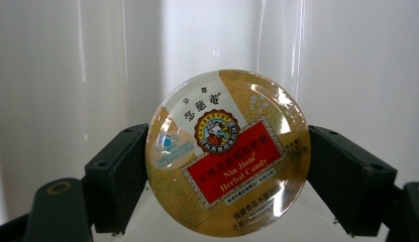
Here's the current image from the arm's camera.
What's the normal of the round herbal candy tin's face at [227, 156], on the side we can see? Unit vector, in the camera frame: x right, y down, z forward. (0.06, 0.06, -1.00)
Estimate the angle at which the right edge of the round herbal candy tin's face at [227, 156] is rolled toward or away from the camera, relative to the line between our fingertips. 2° away
